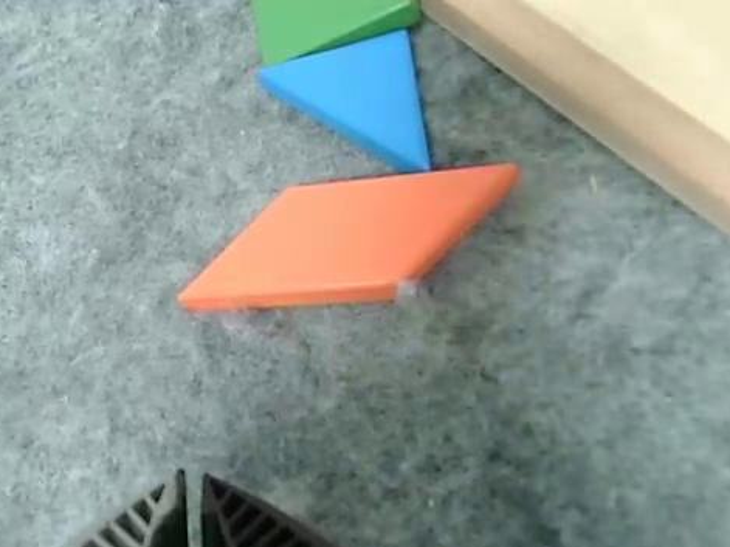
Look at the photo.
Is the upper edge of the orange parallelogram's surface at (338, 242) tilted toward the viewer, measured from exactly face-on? no
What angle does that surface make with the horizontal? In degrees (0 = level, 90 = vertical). 15°
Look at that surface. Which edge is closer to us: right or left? the right edge
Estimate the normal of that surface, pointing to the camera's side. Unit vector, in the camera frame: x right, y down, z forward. [-0.21, -0.47, -0.86]
